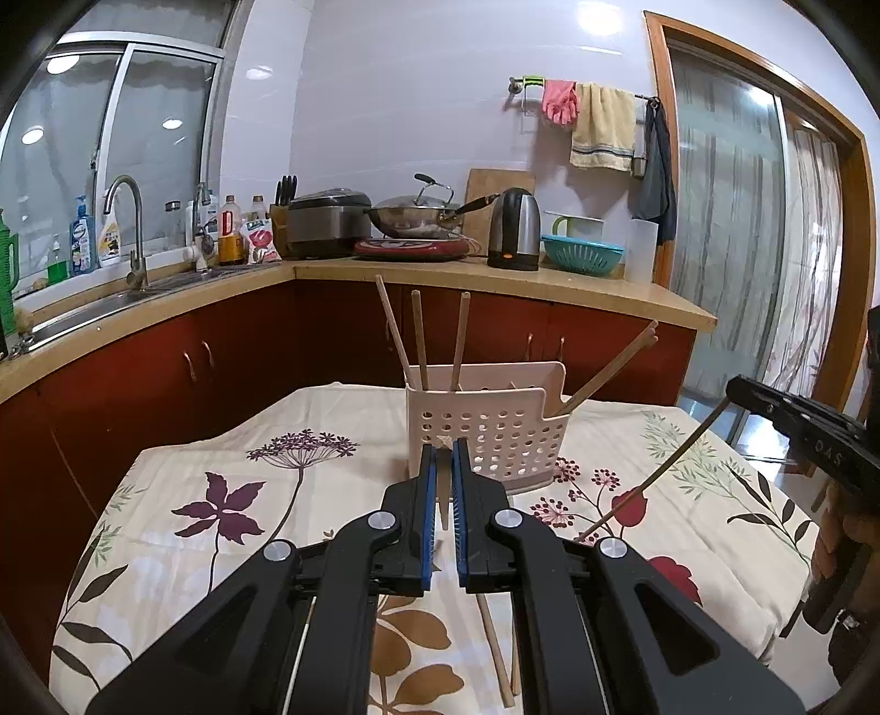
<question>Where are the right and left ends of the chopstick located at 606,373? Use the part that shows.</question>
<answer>659,324 and 551,420</answer>
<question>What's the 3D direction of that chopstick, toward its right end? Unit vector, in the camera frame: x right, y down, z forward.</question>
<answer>[0.49, -0.64, -0.59]</answer>
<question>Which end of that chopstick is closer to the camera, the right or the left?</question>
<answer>Right</answer>
